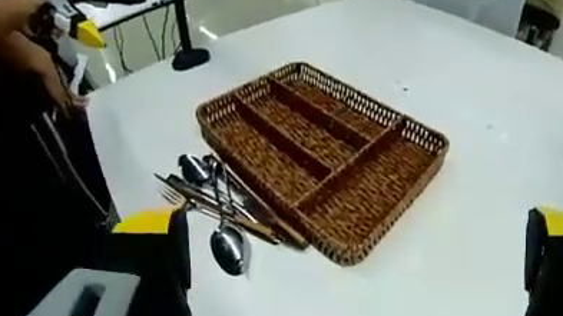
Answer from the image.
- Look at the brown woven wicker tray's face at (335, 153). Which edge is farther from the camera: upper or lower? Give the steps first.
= Normal (right, down, forward): (-0.07, -0.66, -0.75)
Result: the upper edge
